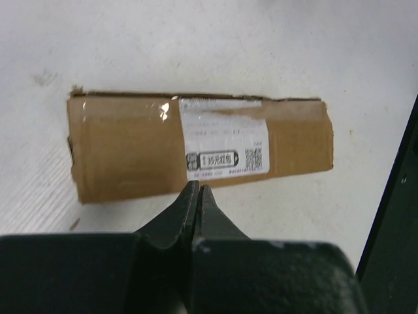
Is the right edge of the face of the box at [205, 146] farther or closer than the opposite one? farther
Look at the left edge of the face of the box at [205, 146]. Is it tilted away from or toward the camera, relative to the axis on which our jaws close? toward
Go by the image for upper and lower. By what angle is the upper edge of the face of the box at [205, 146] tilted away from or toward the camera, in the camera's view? away by 7 degrees
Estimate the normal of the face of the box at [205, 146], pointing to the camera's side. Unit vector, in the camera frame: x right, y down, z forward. [0.40, -0.08, -0.91]
